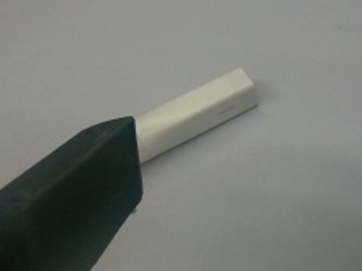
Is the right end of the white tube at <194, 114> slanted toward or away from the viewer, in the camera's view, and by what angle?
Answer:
Away by 4°
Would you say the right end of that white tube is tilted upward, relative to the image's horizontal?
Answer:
Yes
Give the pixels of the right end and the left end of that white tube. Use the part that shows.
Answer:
<253, 83> and <131, 146>
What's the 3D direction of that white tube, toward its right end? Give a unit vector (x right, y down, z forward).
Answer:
(0.88, -0.47, 0.01)
